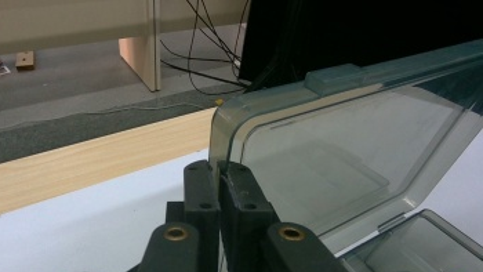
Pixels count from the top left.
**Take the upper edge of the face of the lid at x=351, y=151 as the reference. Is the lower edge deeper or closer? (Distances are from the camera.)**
Deeper

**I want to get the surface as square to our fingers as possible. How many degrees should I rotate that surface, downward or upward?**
Turn it 18 degrees upward

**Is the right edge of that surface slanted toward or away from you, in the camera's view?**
Away from me

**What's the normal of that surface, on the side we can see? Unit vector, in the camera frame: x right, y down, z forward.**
x=0.53, y=0.46, z=-0.71

